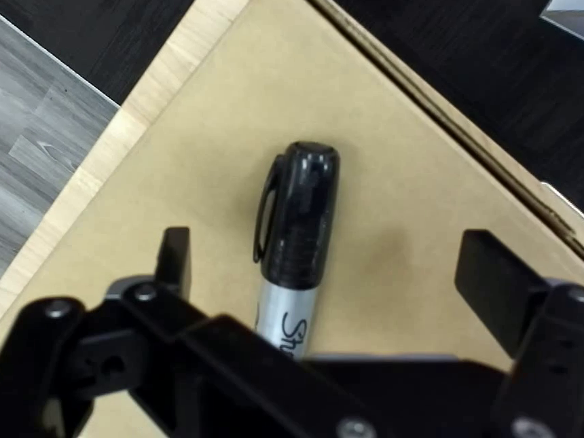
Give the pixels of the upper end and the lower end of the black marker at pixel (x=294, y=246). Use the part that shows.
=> (x=306, y=141) and (x=282, y=355)
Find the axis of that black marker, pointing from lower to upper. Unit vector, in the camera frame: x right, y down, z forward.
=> x=0.11, y=-0.95, z=-0.29
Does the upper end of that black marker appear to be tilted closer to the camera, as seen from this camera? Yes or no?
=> Yes.
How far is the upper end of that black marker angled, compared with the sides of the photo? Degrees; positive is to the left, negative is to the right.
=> -6
